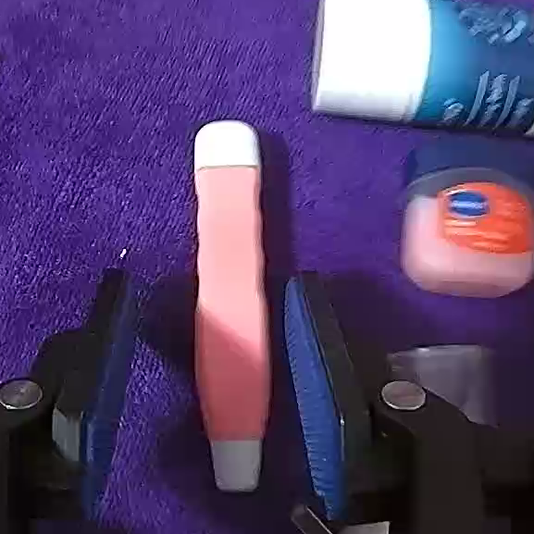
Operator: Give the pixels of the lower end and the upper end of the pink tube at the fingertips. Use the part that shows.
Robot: 238,492 and 225,121
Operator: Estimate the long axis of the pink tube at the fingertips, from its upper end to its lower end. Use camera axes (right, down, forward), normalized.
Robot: [0.06, 0.96, -0.28]
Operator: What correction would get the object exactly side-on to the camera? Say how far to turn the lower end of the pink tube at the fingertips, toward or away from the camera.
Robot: turn it 14° away from the camera
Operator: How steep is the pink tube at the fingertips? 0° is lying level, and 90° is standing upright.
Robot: 2°
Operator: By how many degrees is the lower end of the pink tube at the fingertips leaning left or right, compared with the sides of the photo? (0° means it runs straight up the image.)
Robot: 2° right
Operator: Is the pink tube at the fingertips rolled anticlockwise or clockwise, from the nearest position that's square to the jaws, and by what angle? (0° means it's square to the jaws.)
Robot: 2° anticlockwise
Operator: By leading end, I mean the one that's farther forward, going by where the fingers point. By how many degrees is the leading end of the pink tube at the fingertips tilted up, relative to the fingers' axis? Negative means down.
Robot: 46
